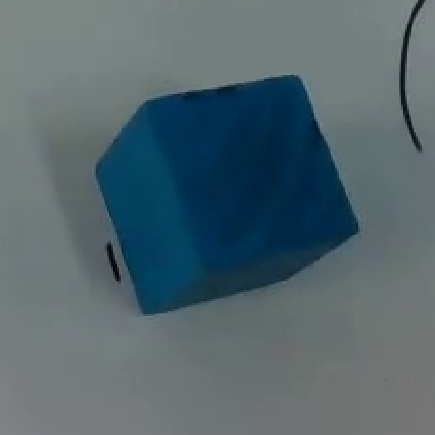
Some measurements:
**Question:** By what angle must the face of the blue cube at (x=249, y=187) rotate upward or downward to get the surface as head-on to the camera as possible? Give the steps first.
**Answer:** Normal (right, down, forward): x=0.31, y=-0.35, z=-0.88
Result: Turn it 23° down

